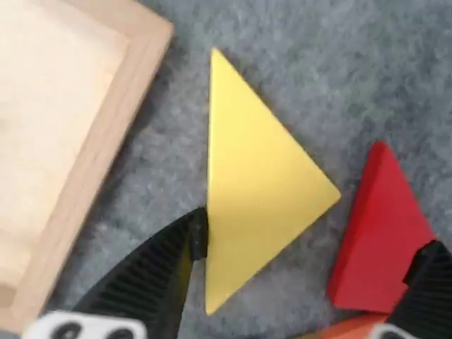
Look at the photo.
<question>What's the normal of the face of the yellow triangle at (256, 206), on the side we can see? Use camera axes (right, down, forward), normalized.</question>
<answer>x=0.09, y=0.28, z=-0.96</answer>
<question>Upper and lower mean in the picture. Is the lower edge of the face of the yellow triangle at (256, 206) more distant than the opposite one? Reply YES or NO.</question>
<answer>YES</answer>
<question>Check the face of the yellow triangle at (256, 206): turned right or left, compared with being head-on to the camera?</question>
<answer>Right.</answer>
